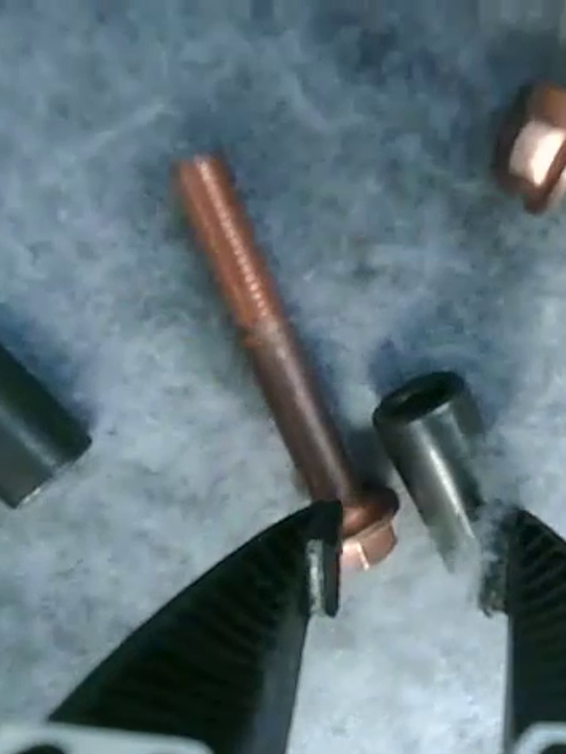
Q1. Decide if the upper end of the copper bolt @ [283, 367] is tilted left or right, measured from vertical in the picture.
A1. left

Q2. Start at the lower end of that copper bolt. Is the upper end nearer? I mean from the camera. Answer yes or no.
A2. yes

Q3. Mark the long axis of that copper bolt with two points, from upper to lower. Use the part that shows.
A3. [184, 161] and [376, 562]

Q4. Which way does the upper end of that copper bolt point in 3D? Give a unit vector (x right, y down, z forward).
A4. [-0.42, -0.89, -0.18]

